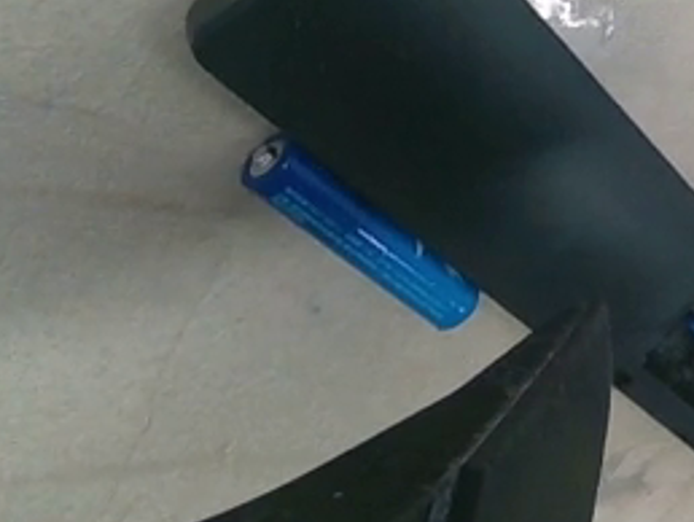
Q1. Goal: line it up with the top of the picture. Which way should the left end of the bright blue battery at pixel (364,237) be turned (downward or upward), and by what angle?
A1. Turn it down by 38 deg.

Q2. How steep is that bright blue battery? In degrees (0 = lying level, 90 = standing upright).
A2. 4 deg.

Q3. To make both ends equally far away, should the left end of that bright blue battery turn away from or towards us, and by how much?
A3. Turn it away from us by 26 deg.

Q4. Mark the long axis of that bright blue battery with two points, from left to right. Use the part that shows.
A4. (253,152) and (468,317)

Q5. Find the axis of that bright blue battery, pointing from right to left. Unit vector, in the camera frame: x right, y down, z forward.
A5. (-0.70, -0.56, -0.44)

